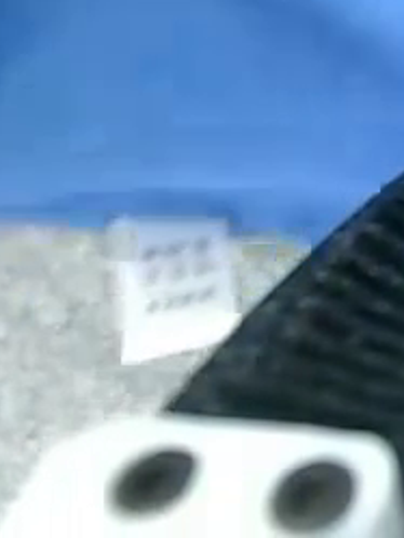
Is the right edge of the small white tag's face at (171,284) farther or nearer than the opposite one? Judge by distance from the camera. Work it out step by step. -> Normal (right, down, forward): [-0.21, 0.55, -0.81]
Result: Nearer
